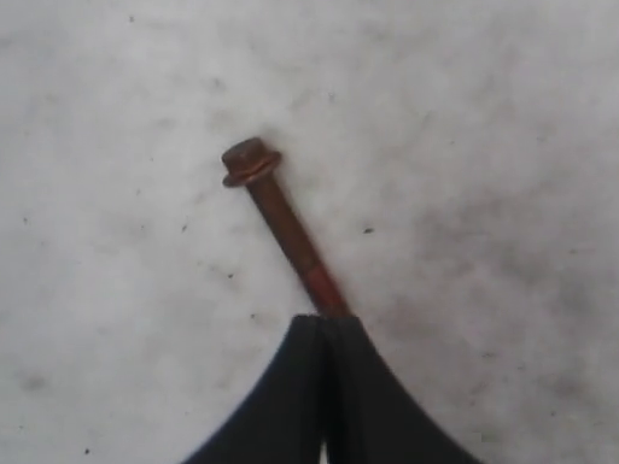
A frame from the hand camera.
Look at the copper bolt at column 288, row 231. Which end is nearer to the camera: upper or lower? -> Upper.
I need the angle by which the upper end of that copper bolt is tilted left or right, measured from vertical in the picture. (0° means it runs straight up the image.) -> 30° left.
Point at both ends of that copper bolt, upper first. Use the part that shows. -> column 237, row 144 and column 340, row 319
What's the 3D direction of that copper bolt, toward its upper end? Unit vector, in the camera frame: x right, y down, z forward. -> x=-0.46, y=-0.80, z=-0.38
